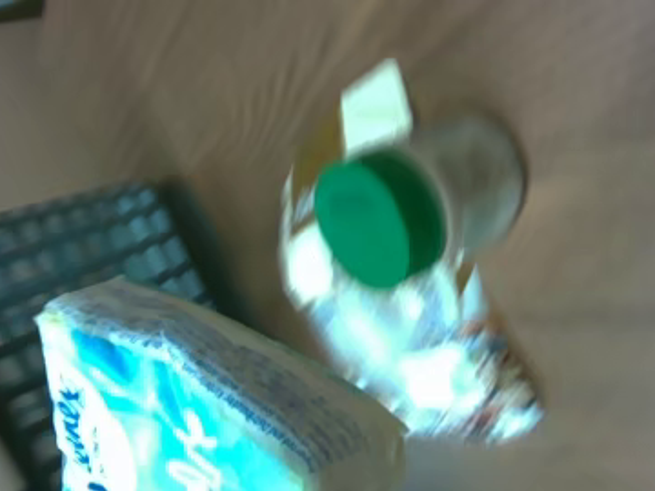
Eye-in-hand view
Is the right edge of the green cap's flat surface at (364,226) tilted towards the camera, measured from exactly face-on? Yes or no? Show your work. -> Normal (right, down, forward): [-0.78, 0.37, -0.51]
Result: yes
